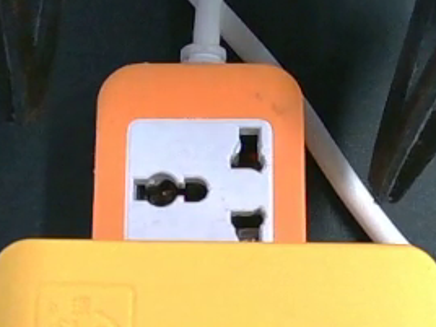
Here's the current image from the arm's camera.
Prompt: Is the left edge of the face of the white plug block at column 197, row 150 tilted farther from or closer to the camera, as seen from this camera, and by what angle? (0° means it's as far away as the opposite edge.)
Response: farther from the camera by 2 deg

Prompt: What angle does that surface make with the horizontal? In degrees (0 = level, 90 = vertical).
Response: 1 deg

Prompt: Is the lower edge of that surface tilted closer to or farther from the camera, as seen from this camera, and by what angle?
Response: closer to the camera by 18 deg

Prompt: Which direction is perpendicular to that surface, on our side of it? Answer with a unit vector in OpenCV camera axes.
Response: (-0.01, -0.29, -0.96)

